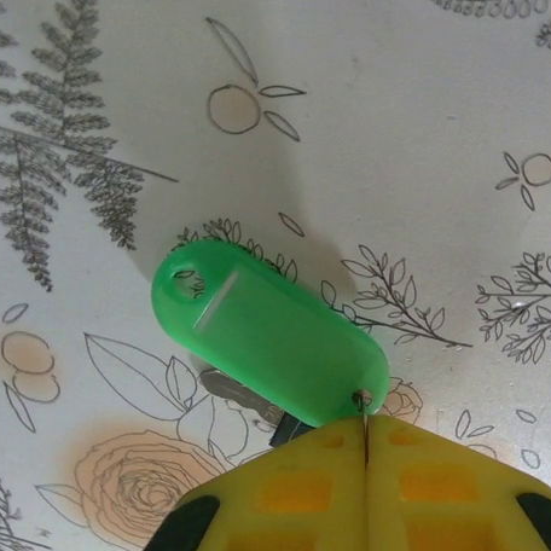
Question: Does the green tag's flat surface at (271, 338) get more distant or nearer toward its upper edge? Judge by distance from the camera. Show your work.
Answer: Normal (right, down, forward): [-0.11, 0.28, -0.95]
Result: nearer

